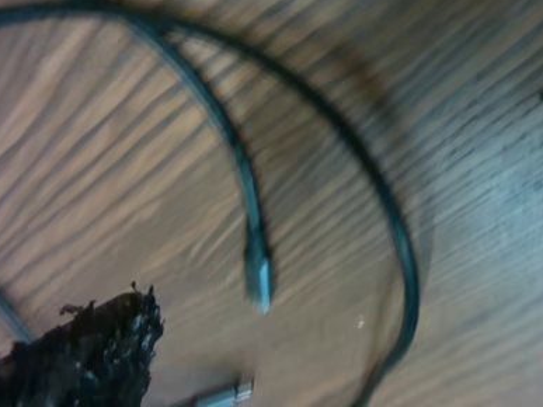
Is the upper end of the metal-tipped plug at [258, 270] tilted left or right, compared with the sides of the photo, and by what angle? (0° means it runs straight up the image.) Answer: 5 degrees left
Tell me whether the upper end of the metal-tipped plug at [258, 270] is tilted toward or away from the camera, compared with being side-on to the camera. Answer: Toward
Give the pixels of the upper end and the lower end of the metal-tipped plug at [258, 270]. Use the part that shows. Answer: [254, 227] and [262, 314]
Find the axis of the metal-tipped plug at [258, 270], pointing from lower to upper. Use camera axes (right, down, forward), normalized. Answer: (-0.05, -0.78, -0.63)
